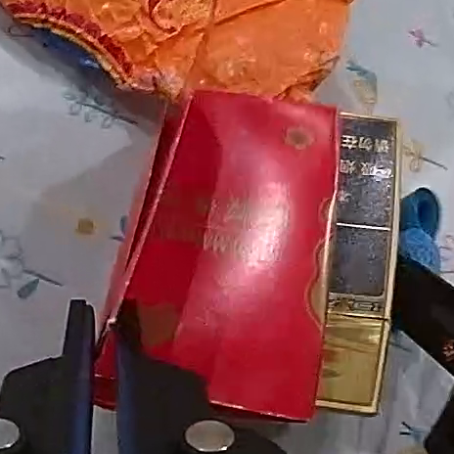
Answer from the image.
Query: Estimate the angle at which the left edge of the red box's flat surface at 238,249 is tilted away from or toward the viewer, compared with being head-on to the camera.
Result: toward by 3°
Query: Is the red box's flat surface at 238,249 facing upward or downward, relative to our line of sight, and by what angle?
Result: up by 24°
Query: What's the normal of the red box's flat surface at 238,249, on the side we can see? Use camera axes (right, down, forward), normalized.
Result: x=0.03, y=-0.43, z=-0.90
